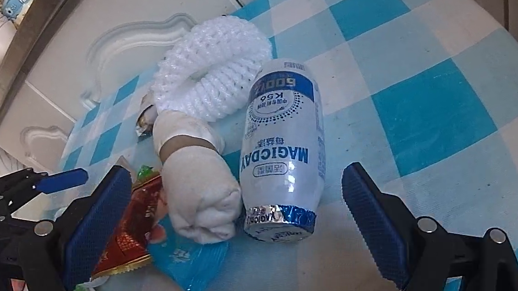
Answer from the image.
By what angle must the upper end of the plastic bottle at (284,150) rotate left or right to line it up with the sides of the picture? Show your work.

Ends: upper (284,58); lower (279,241)
Result: Turn it left by 2 degrees

